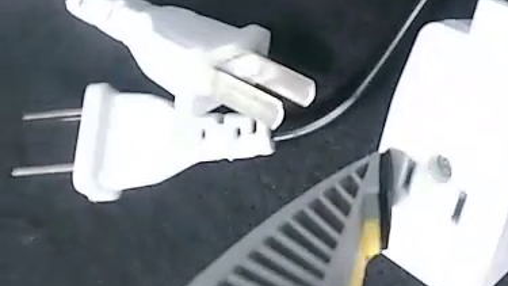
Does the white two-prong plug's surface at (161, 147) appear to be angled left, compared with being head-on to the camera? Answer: yes
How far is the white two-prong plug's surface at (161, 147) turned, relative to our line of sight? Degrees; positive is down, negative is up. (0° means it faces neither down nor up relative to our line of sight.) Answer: 27
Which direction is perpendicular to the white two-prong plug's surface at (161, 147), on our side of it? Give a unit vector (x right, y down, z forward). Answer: (-0.27, 0.41, -0.87)
